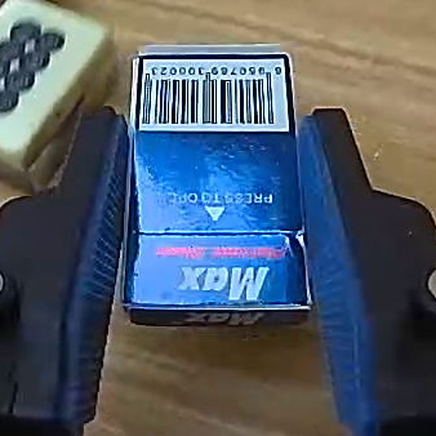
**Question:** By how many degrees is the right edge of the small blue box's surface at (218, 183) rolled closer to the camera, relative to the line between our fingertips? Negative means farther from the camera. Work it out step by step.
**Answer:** Normal (right, down, forward): [0.02, -0.49, -0.87]
Line between the fingertips: [1.00, 0.00, 0.02]
Result: 0

